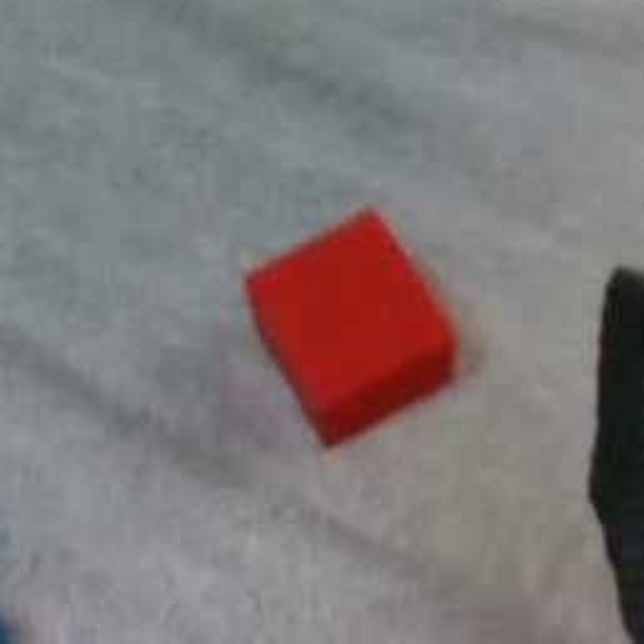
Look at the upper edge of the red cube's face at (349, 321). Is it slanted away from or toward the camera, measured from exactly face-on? away from the camera
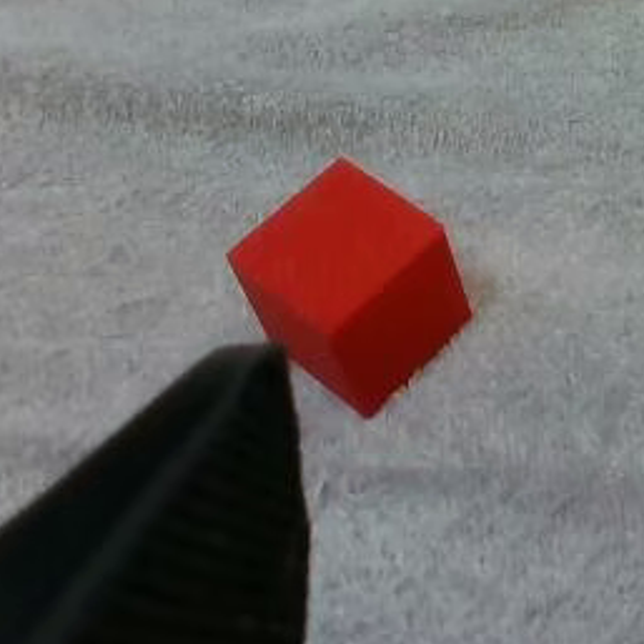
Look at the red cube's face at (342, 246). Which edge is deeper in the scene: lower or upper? the upper edge
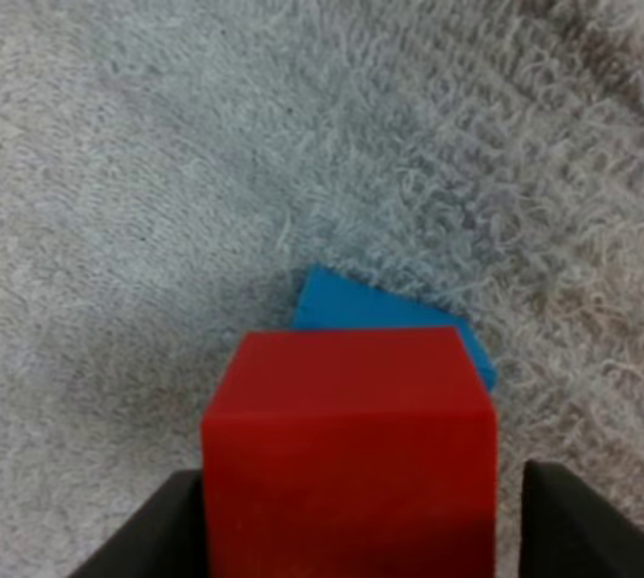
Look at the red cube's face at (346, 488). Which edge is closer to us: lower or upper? the upper edge
